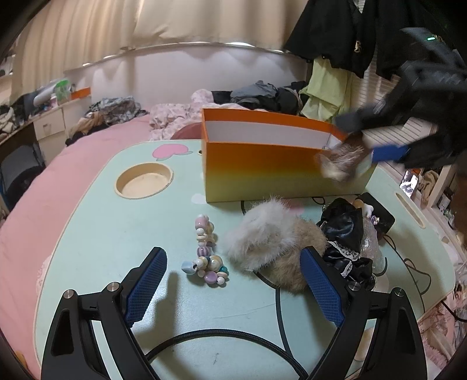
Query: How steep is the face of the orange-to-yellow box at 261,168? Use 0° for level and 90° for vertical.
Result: 84 deg
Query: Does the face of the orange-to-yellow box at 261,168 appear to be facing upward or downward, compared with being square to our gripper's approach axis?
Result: down
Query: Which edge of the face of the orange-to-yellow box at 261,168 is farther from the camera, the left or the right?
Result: right
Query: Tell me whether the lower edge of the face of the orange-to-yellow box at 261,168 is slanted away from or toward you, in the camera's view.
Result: away
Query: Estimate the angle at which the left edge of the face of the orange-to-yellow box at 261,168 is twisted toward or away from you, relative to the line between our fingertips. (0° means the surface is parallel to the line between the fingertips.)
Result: toward by 8 deg
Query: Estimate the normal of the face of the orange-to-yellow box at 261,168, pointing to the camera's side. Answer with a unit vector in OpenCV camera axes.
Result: (0.16, 0.70, -0.70)
